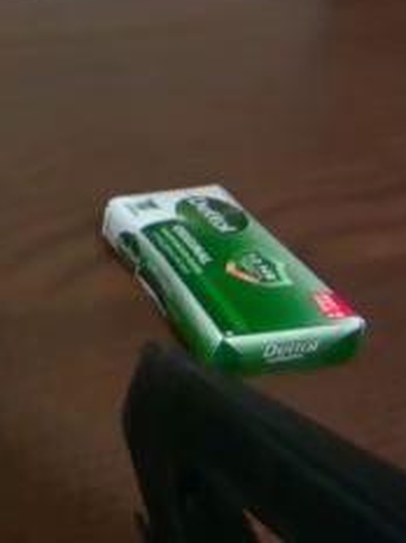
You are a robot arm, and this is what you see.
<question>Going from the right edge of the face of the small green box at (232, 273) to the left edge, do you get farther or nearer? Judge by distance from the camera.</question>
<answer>Nearer</answer>
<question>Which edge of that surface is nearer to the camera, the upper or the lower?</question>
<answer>Lower</answer>
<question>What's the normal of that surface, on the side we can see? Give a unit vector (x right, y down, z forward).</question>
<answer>[0.21, -0.72, -0.66]</answer>
